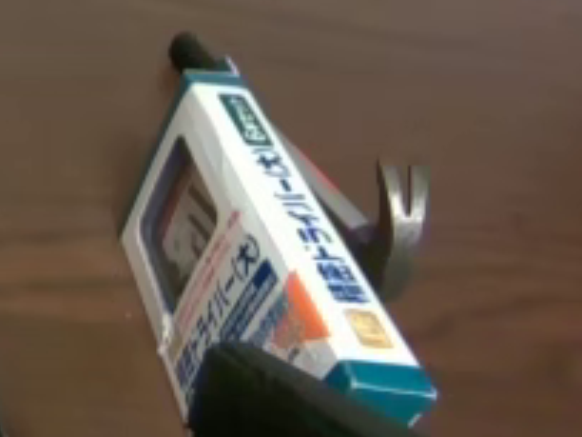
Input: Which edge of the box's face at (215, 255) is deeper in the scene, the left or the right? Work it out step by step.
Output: Normal (right, down, forward): (-0.85, -0.07, -0.52)
Result: Left
